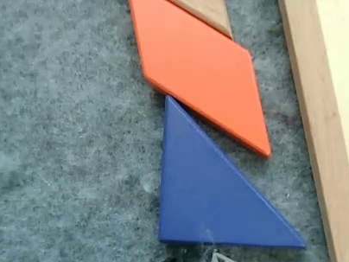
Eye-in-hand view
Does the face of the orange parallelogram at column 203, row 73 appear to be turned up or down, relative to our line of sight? up
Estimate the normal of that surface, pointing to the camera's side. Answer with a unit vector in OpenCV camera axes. [-0.14, -0.23, -0.96]
